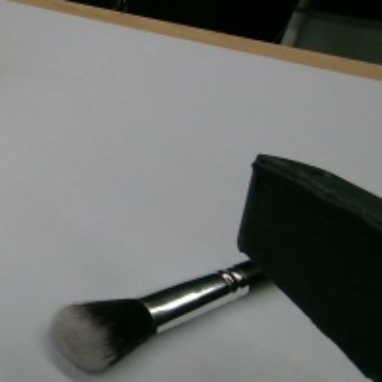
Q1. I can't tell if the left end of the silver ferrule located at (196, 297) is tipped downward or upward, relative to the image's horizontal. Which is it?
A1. Down

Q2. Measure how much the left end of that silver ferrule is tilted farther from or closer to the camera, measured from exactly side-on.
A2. Closer by 35 degrees

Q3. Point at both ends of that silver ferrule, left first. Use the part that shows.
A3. (148, 315) and (248, 277)

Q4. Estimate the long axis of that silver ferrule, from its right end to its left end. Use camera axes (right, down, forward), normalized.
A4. (-0.74, 0.24, -0.63)

